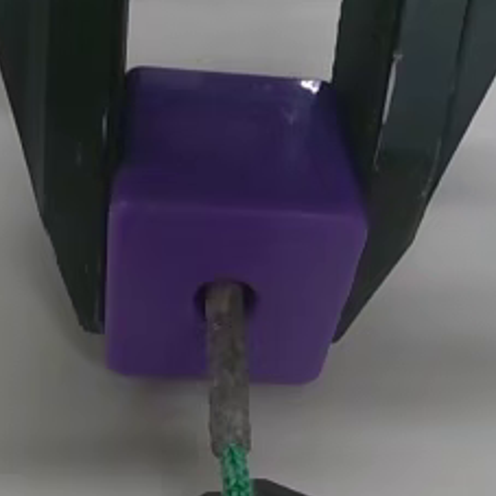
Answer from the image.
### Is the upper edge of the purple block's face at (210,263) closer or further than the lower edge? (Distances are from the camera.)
Closer

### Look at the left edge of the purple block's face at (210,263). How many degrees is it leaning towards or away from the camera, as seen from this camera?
Towards the camera by 1 degree

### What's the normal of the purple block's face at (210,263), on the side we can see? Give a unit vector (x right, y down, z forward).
x=0.04, y=0.60, z=-0.80

